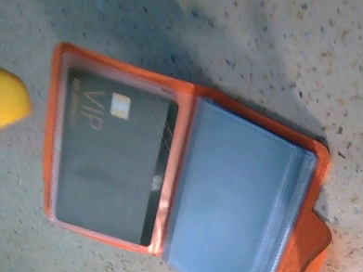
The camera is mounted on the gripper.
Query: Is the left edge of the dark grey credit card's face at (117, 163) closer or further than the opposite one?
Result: Further
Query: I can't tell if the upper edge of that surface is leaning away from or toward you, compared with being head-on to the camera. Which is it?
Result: Toward me
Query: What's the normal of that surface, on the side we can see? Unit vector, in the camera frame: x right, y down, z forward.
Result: [-0.41, 0.14, -0.90]
